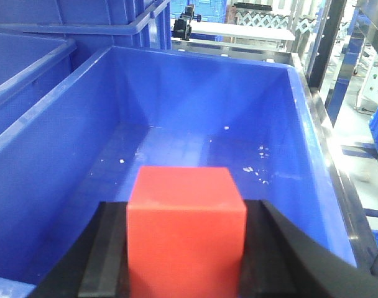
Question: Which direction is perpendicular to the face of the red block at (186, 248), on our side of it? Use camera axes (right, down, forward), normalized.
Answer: x=0.09, y=0.37, z=-0.92

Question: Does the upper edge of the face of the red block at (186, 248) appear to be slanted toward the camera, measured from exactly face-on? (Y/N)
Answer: Y

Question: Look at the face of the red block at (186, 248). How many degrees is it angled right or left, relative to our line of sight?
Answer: Right by 6°

